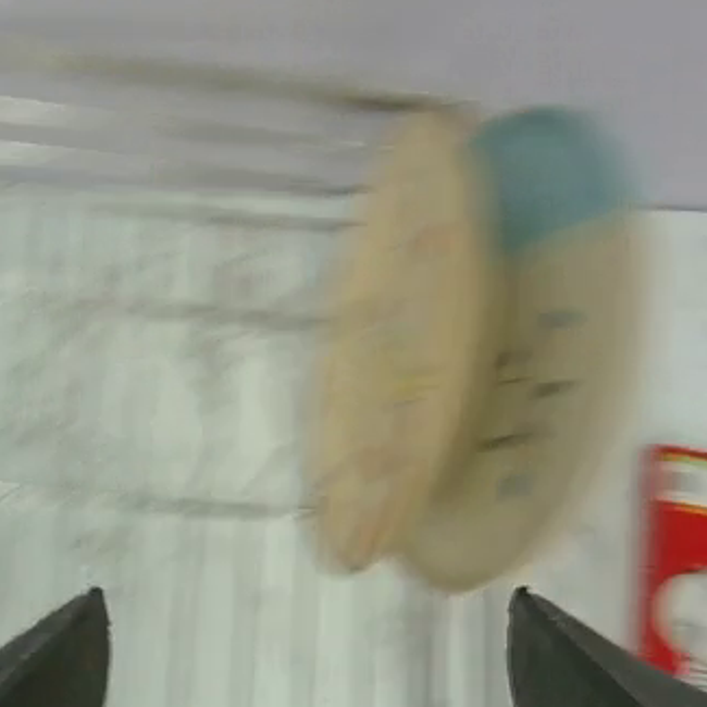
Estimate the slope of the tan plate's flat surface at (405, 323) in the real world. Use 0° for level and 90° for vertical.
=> 76 degrees
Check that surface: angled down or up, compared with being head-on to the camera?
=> Up
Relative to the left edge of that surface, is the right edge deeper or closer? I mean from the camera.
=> Closer
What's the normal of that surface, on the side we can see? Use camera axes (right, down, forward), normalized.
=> x=-0.91, y=-0.18, z=-0.36
